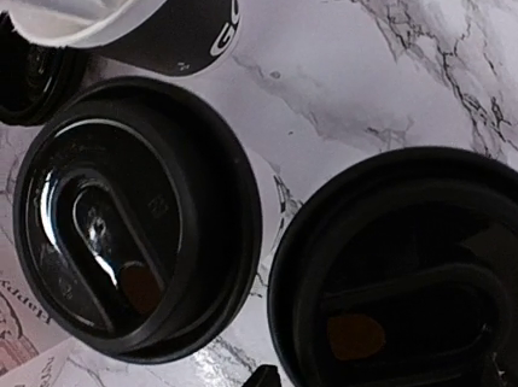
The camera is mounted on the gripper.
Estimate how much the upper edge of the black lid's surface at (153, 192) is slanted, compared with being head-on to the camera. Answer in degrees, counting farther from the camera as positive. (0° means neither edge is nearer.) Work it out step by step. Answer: Normal (right, down, forward): [-0.29, 0.02, -0.96]
Result: -1
